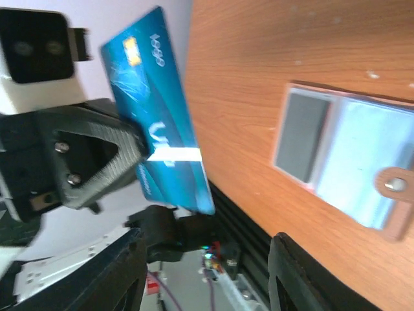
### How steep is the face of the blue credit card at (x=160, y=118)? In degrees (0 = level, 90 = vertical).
29 deg

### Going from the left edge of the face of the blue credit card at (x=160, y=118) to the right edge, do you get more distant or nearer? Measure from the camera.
nearer

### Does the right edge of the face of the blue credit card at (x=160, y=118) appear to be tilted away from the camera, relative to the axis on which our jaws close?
no

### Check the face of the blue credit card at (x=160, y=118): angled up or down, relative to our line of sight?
down

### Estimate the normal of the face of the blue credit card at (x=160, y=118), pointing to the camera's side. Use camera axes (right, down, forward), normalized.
x=-0.62, y=0.31, z=-0.72

